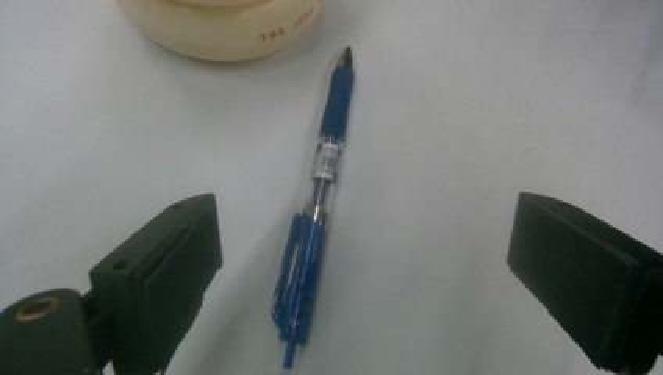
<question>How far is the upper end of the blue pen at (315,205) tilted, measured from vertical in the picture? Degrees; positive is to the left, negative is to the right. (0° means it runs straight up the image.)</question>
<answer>-13</answer>
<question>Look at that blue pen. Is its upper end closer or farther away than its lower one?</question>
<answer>Farther away</answer>
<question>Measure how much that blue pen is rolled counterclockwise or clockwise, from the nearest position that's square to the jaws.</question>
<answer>14 degrees CW</answer>
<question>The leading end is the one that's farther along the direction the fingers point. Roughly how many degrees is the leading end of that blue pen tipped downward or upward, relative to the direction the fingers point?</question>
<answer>53 degrees up</answer>
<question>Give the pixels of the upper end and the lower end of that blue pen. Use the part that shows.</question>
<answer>(351,47) and (277,371)</answer>
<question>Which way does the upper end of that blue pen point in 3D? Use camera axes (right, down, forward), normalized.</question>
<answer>x=0.20, y=-0.93, z=0.32</answer>
